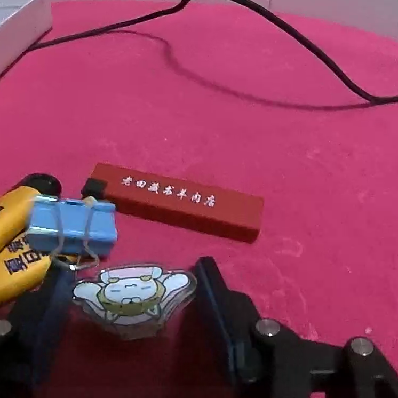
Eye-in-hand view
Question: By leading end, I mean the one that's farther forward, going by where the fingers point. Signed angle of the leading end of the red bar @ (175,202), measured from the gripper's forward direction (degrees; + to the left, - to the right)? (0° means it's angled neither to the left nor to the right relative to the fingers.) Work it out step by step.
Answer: Ends: left (88,179); right (261,224)
Axis, right to left (right, down, forward): x=-0.97, y=-0.25, z=0.06
Fingers: x=-0.19, y=-0.31, z=0.93
Result: 71

